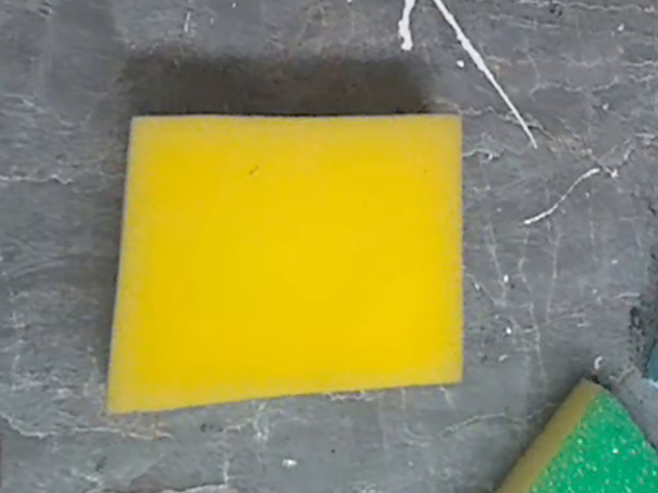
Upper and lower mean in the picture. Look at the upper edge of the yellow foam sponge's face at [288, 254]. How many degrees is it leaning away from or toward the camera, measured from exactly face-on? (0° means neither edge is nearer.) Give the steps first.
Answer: Normal (right, down, forward): [0.21, 0.05, -0.98]
Result: 3 degrees toward the camera
